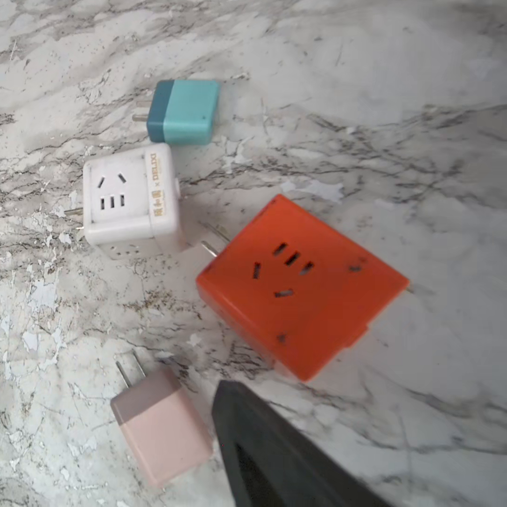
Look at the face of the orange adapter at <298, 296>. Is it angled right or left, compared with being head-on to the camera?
Right
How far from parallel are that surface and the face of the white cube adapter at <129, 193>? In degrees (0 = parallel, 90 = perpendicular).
1°
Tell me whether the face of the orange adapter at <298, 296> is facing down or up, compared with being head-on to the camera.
Up
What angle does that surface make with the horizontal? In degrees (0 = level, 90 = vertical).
2°
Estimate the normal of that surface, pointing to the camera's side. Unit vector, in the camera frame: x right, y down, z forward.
[0.08, -0.28, -0.96]
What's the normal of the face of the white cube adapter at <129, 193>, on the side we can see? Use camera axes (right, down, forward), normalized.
[0.09, -0.26, -0.96]
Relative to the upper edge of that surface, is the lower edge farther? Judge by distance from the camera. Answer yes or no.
No
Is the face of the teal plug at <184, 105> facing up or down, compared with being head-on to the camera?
Up
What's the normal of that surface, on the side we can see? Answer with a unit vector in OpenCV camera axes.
[0.09, -0.24, -0.97]
